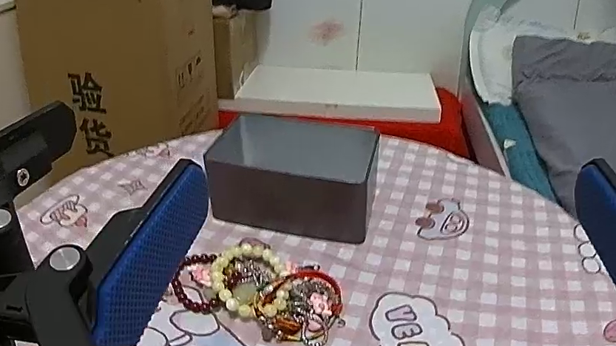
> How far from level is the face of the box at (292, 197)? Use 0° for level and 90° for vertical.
89°.
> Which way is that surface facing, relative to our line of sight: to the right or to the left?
Left.
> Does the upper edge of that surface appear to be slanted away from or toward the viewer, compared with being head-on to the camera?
Toward.
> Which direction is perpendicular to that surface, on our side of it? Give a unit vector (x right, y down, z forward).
(-0.24, 0.54, -0.81)
